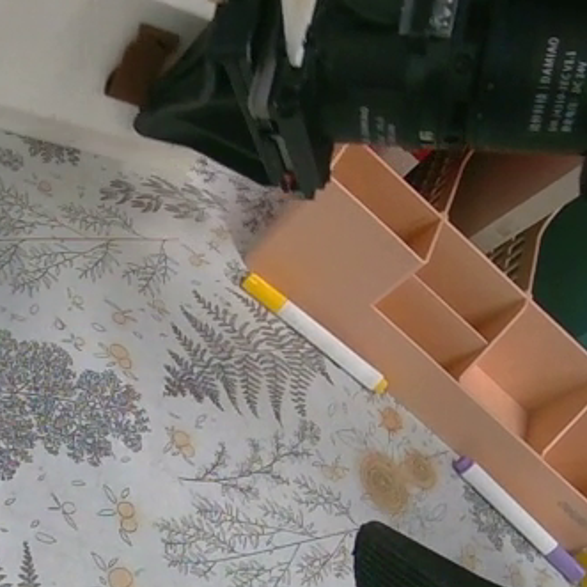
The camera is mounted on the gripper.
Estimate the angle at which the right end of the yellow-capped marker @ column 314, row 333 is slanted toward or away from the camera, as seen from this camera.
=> 15 degrees away
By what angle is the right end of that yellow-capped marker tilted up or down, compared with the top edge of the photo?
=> 39 degrees down
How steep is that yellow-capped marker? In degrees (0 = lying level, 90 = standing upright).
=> 0 degrees
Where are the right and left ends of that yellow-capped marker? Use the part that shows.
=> column 385, row 389 and column 245, row 278
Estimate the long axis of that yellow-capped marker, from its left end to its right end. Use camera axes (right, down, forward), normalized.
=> (0.76, 0.61, 0.21)
